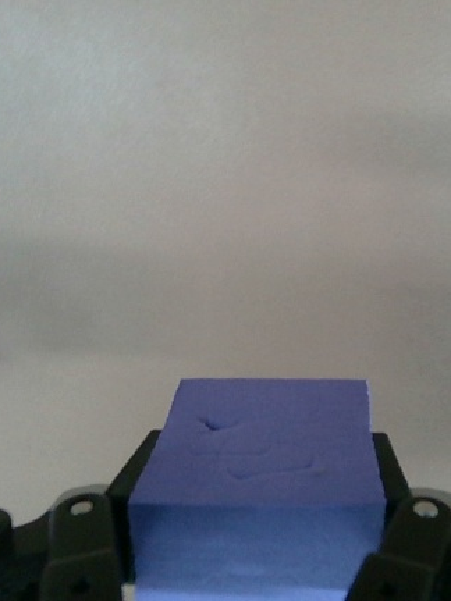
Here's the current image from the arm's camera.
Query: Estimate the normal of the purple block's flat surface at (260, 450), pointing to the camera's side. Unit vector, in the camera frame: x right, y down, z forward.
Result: x=-0.02, y=-0.94, z=-0.35
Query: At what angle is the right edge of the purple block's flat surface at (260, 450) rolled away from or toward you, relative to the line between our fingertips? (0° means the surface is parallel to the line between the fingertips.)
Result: 3° away
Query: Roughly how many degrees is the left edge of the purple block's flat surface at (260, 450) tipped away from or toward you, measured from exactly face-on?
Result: 1° away
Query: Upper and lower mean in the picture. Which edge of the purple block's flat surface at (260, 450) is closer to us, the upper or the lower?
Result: lower
